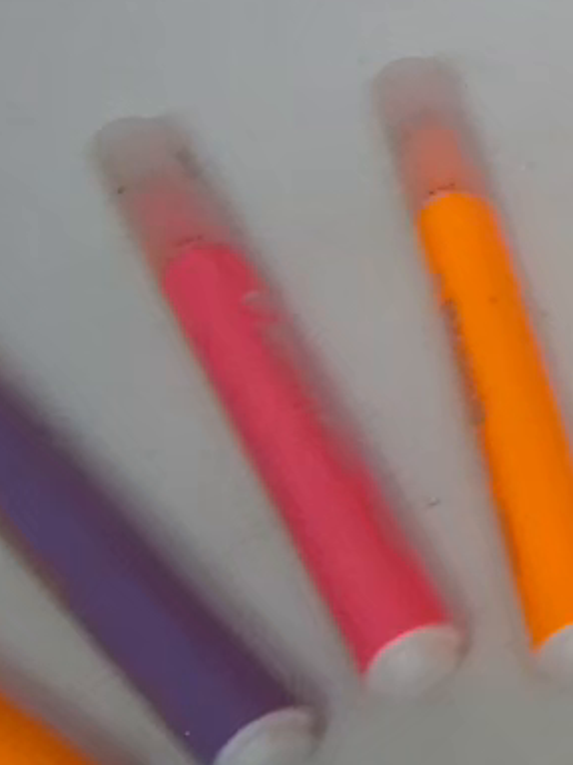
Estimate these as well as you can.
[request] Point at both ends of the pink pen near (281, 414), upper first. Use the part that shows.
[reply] (119, 122) and (432, 685)
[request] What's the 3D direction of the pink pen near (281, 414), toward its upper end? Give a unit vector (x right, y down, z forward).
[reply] x=-0.36, y=-0.69, z=0.63
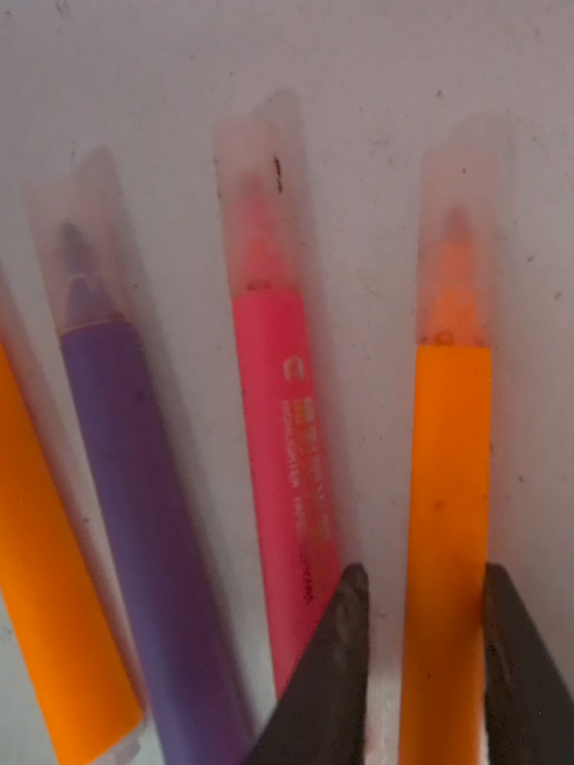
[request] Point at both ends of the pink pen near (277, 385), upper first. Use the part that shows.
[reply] (246, 117) and (311, 682)
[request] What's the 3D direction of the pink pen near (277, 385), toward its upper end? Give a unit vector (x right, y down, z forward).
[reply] x=-0.14, y=-0.99, z=0.01
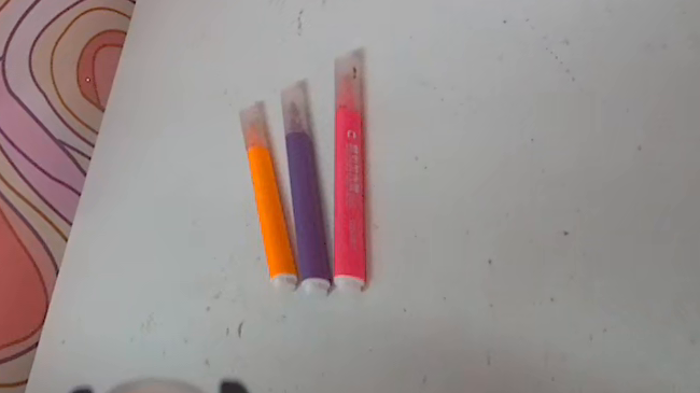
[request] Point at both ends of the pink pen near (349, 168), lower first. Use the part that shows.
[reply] (349, 291) and (348, 51)
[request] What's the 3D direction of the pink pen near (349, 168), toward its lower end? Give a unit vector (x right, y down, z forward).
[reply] x=-0.02, y=0.90, z=-0.44
